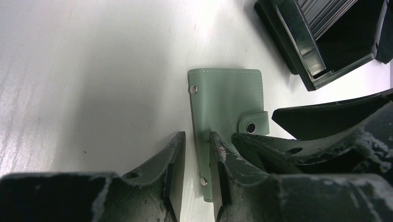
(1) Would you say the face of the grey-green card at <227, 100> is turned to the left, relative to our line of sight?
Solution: no
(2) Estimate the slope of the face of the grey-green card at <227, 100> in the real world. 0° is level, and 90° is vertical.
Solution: 2 degrees
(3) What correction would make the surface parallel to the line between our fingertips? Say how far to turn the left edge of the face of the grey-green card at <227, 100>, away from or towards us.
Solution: turn it 34 degrees away from us
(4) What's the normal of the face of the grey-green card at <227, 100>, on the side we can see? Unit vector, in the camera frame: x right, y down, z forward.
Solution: [0.55, -0.05, -0.83]
